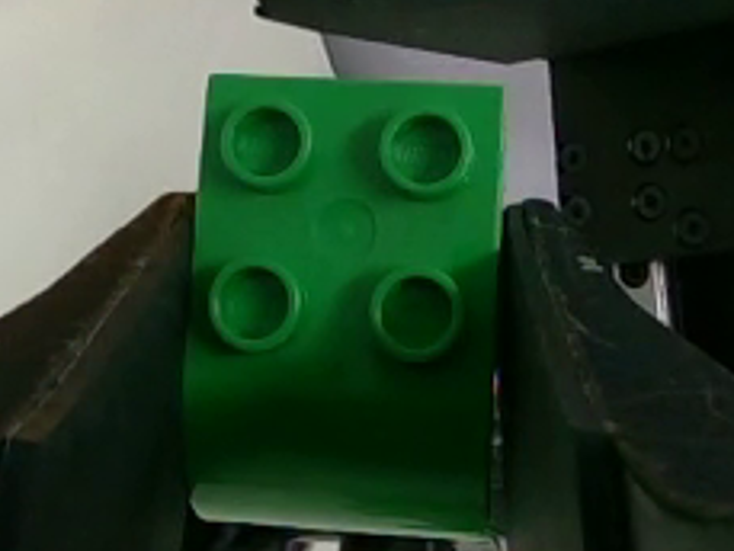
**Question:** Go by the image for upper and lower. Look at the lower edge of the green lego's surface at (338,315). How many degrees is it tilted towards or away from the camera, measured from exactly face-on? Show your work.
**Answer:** Normal (right, down, forward): (-0.05, -0.11, -0.99)
Result: 4° towards.

